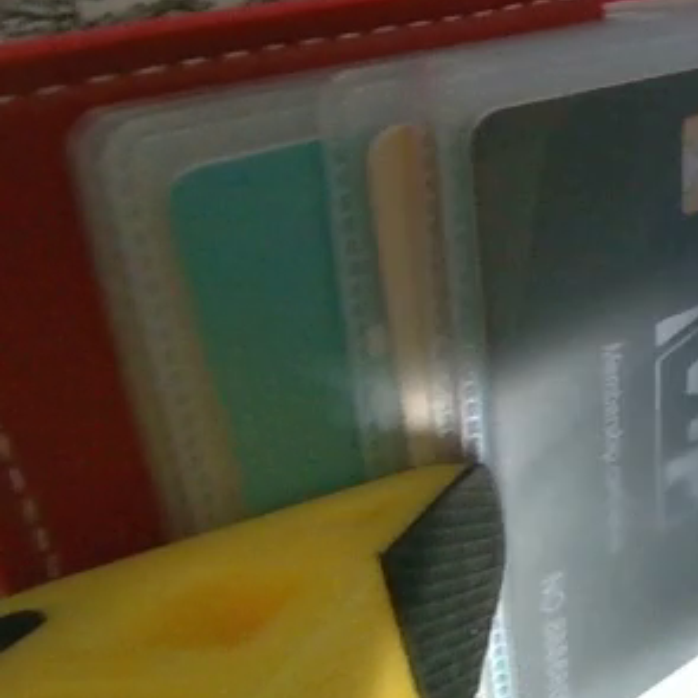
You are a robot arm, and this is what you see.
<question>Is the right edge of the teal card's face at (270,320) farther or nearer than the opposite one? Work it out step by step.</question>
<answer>Normal (right, down, forward): (0.24, 0.46, -0.86)
Result: Farther</answer>
